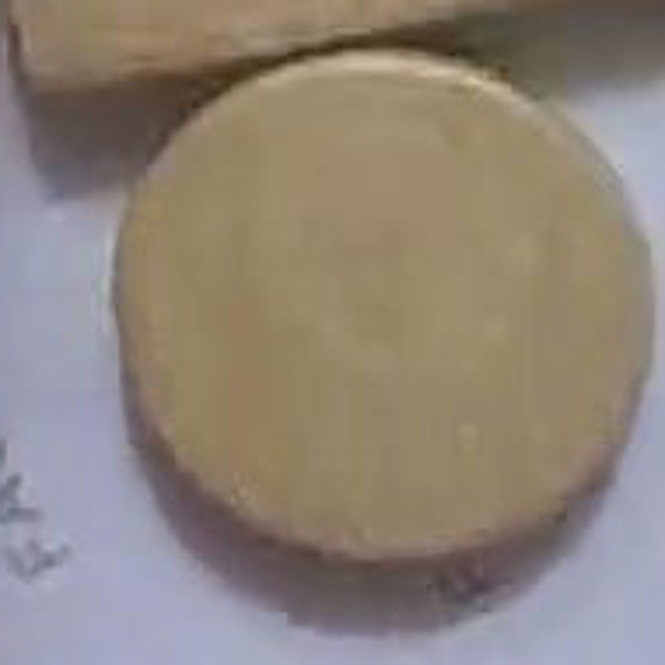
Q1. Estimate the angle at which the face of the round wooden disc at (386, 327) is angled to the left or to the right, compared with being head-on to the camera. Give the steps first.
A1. Normal (right, down, forward): x=-0.04, y=0.12, z=-0.99
Result: to the left by 1 deg

